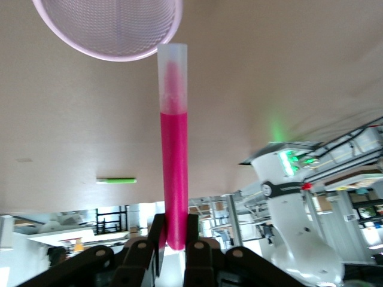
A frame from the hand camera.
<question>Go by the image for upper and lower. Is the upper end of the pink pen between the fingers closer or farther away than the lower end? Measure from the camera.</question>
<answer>closer</answer>
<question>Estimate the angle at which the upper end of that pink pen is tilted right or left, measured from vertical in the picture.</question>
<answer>2 deg left</answer>
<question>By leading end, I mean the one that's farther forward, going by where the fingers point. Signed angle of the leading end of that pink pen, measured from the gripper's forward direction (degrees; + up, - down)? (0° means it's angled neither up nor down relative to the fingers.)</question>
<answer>-74</answer>
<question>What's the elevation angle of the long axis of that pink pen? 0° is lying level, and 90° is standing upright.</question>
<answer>43 deg</answer>
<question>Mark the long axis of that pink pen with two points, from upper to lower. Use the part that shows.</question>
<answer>(x=171, y=43) and (x=177, y=250)</answer>
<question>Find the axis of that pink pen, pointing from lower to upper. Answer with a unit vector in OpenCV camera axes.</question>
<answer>[0.00, -0.92, -0.38]</answer>
